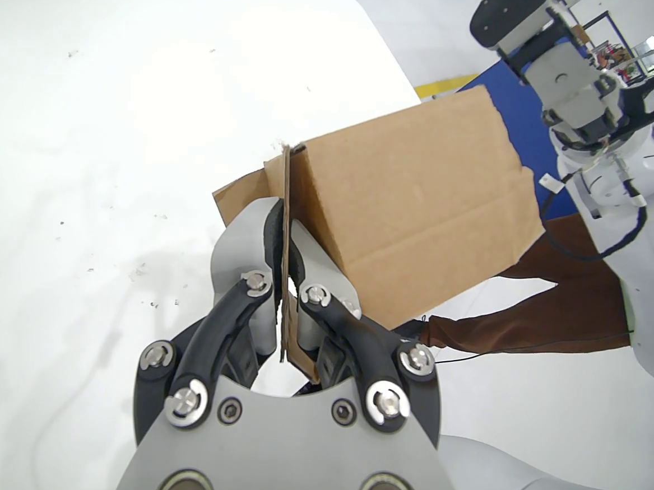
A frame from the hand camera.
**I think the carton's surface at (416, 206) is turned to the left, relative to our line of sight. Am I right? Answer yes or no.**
no

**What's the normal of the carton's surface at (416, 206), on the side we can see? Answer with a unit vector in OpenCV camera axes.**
(0.35, 0.21, -0.91)

